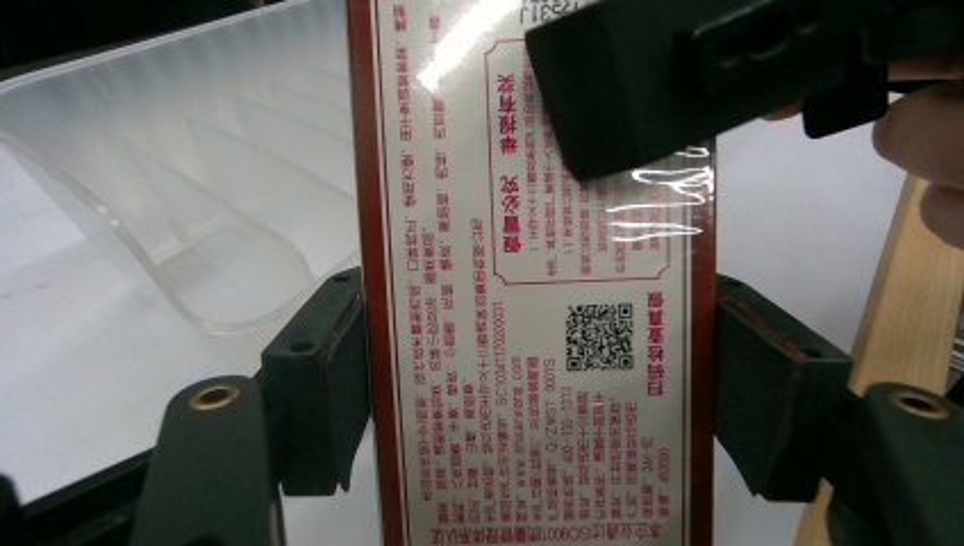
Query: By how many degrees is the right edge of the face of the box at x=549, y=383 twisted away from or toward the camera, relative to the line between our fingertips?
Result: 1° toward.
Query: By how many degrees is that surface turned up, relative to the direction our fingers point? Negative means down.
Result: 10
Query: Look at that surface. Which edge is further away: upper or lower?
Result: Lower.
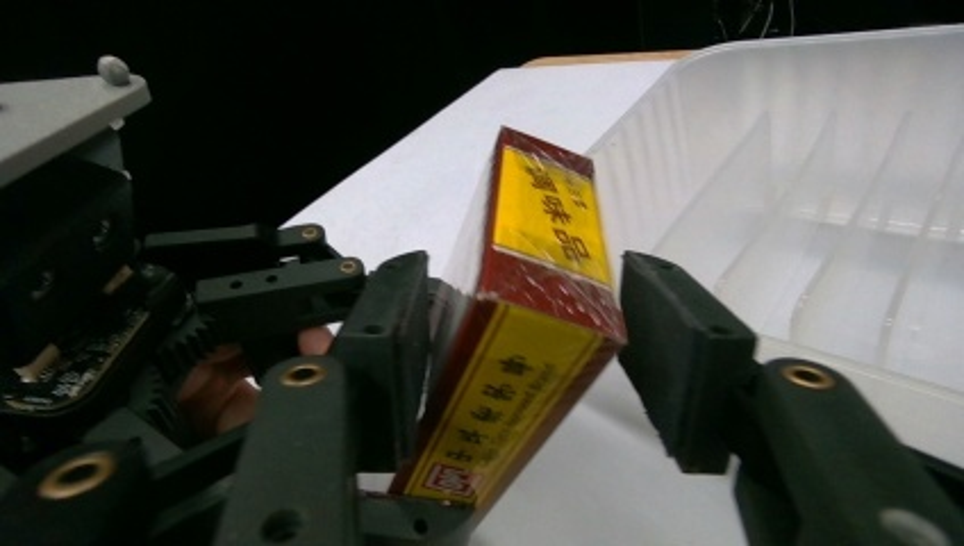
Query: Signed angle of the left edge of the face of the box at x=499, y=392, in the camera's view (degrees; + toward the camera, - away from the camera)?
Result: -2
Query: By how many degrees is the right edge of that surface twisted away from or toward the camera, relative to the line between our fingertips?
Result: 3° toward.
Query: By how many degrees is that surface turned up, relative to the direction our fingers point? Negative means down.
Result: -21
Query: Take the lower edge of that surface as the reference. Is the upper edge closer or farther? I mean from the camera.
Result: Closer.
